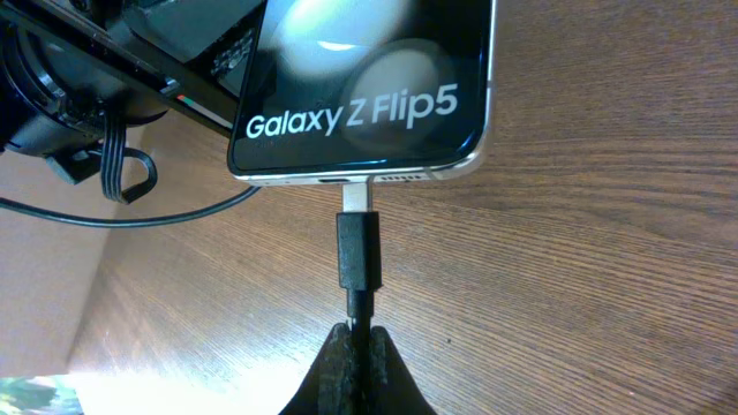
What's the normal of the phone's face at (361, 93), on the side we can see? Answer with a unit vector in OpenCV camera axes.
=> (-0.45, -0.21, -0.87)
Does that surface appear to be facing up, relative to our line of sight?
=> Yes
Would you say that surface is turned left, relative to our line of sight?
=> Yes
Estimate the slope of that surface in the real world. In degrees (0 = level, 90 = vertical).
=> 14 degrees
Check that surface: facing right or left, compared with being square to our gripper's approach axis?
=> Left
